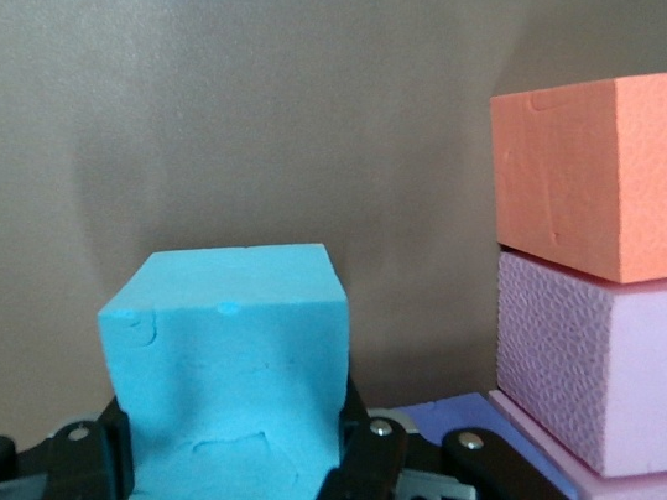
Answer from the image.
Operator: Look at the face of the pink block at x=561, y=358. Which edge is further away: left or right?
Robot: Left
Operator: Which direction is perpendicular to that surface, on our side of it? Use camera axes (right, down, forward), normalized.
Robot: (-0.98, 0.06, -0.20)
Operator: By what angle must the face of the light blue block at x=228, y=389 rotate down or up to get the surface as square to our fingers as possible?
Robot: Turn it up by 4°
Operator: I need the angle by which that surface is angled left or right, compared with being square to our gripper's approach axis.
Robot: Right by 2°
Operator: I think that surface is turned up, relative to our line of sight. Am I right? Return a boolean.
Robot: False
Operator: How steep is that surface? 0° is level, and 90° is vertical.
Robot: 4°
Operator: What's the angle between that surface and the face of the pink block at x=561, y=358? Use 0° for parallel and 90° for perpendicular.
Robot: 88°
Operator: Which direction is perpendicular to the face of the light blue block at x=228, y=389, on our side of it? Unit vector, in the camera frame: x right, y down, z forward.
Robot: (0.17, 0.27, -0.95)
